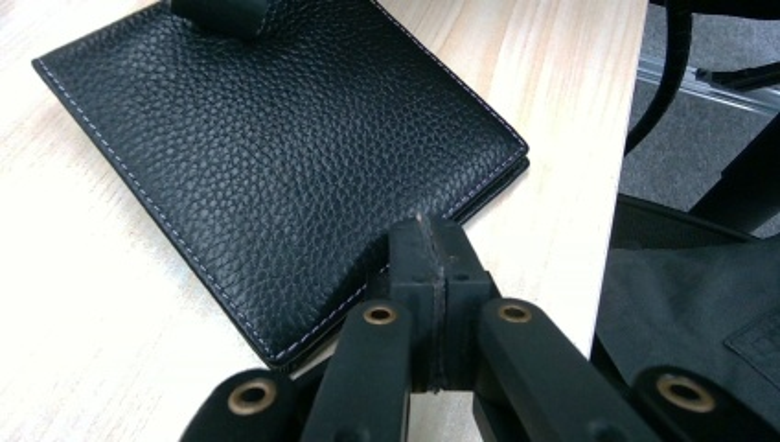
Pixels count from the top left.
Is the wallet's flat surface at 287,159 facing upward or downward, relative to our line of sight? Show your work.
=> Normal (right, down, forward): (0.11, -0.33, -0.94)
Result: upward
